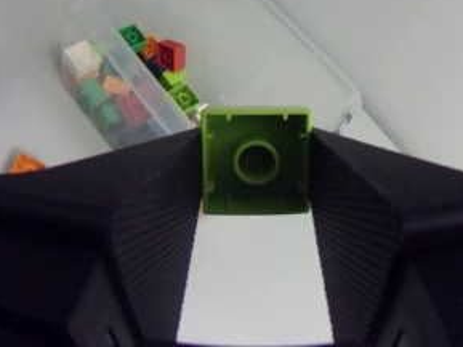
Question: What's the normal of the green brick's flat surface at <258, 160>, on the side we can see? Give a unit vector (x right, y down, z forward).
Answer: [-0.03, 0.27, -0.96]

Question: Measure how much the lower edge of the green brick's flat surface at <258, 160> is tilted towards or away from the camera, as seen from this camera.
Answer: 14 degrees away from the camera

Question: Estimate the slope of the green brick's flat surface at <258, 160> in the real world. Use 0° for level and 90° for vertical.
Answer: 49 degrees

